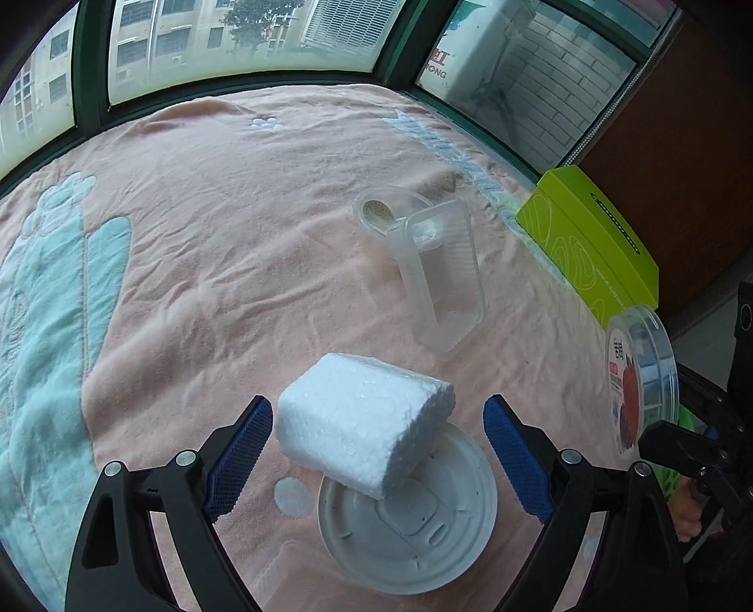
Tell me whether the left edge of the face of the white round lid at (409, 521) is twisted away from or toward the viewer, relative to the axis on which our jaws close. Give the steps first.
Normal (right, down, forward): x=0.28, y=-0.54, z=-0.79
Line between the fingertips: x=1.00, y=0.01, z=0.02
Result: toward
